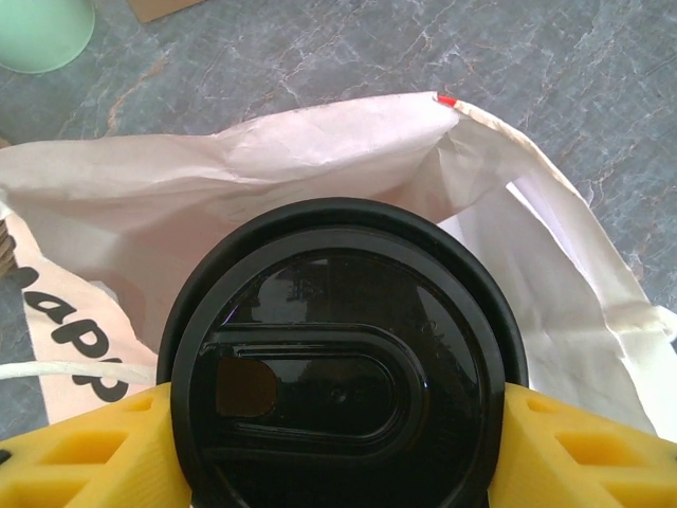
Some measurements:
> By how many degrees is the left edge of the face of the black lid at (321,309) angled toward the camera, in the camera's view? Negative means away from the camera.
-3
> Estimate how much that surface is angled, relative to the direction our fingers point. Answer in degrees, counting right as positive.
0
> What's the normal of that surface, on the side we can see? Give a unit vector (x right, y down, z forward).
x=-0.01, y=-0.11, z=-0.99
